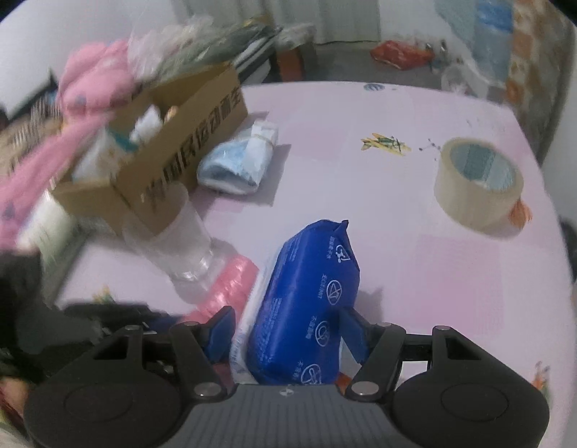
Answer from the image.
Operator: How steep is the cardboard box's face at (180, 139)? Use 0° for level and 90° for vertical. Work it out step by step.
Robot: Normal (right, down, forward): [0.95, 0.12, -0.29]
Up: [-0.21, -0.62, -0.76]
Result: 87 deg.
